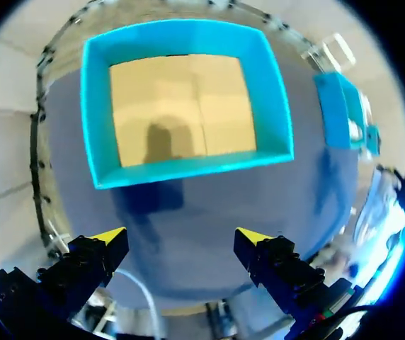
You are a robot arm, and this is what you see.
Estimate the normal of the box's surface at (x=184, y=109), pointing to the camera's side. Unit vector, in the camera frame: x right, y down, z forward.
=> x=0.23, y=0.17, z=-0.96
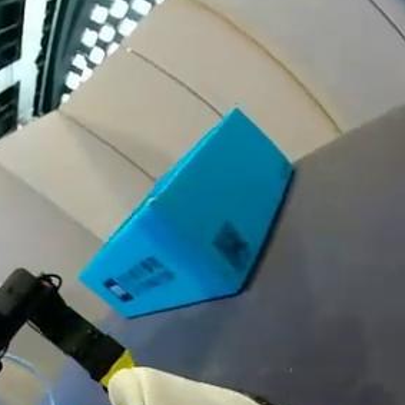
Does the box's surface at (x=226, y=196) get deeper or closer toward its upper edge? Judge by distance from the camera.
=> deeper
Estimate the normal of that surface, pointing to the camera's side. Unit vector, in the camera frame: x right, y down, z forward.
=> x=0.58, y=-0.41, z=-0.70
